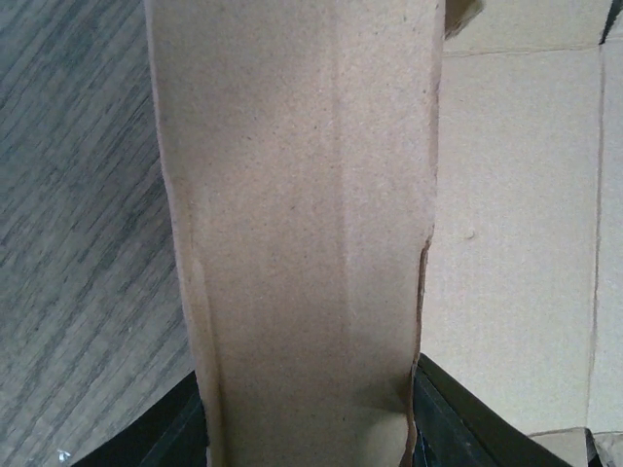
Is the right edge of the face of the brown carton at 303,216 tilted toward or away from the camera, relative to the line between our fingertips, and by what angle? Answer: 7° away from the camera
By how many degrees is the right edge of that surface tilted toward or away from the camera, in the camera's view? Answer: 5° away from the camera
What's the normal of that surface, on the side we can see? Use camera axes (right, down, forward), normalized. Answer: (0.10, 0.17, -0.98)
